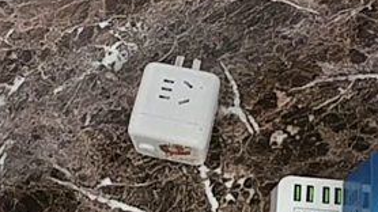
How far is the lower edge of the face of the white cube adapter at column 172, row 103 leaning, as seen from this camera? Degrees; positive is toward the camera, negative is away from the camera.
22
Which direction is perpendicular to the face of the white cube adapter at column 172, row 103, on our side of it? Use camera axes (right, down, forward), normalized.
(-0.02, -0.37, -0.93)
